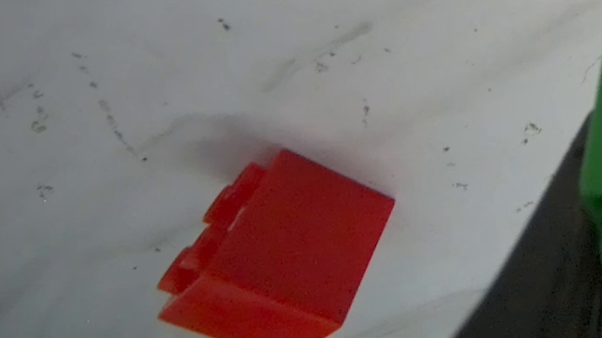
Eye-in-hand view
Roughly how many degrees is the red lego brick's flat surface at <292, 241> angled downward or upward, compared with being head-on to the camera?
upward by 11°
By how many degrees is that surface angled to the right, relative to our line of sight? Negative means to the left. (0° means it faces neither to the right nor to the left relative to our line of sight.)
17
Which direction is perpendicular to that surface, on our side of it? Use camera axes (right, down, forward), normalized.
(0.28, -0.24, -0.93)
